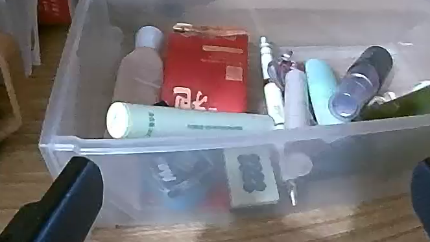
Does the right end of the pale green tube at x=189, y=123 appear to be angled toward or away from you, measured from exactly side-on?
away from me
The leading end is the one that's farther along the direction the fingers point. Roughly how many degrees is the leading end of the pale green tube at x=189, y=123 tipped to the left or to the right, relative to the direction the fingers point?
to the right by 42°
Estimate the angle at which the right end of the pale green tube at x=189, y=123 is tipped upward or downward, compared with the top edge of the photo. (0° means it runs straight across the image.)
0°
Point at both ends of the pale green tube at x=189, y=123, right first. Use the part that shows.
x=273, y=122 and x=106, y=121
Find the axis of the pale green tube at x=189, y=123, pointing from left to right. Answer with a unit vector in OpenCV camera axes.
[0.70, 0.00, 0.71]
